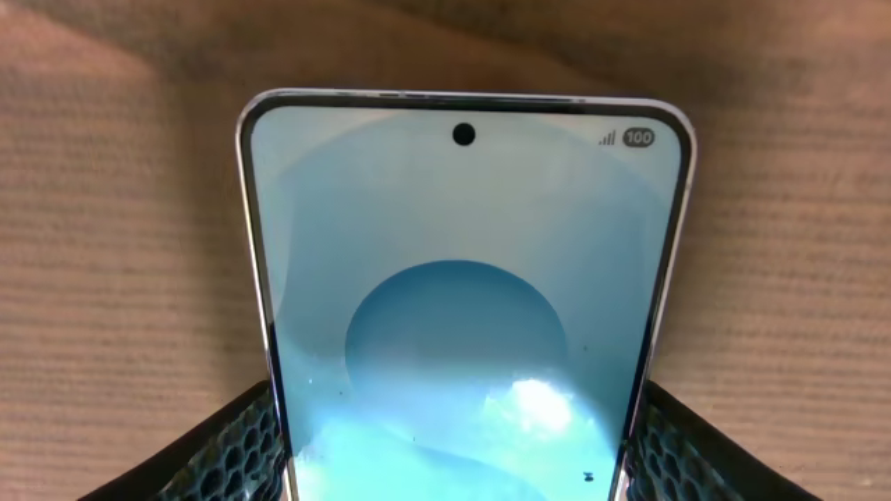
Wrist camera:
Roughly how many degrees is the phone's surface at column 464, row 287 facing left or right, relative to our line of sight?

0°.

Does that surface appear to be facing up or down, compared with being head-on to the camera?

Down.

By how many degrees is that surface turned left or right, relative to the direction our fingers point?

1° left.

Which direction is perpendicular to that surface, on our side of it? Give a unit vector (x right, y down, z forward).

(-0.03, 0.36, -0.93)

